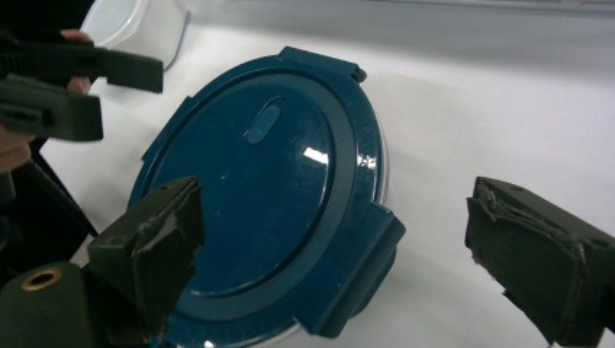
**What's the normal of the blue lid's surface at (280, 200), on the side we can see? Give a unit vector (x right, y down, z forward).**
x=-0.43, y=-0.40, z=-0.81

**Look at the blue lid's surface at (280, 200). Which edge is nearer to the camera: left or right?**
right

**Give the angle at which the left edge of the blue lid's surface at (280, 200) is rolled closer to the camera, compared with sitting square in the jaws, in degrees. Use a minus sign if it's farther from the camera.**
-26

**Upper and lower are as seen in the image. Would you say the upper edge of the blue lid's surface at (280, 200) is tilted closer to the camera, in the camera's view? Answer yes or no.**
no

